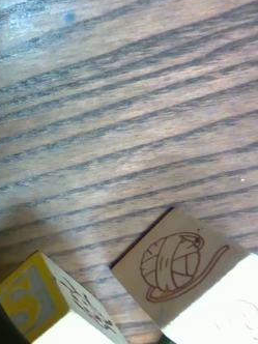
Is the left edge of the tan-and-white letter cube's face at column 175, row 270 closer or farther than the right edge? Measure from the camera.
Farther.
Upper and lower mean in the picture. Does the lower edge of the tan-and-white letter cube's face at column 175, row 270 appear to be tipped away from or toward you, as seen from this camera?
Toward.
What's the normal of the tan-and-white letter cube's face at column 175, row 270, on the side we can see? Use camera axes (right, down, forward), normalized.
(-0.61, -0.56, -0.55)
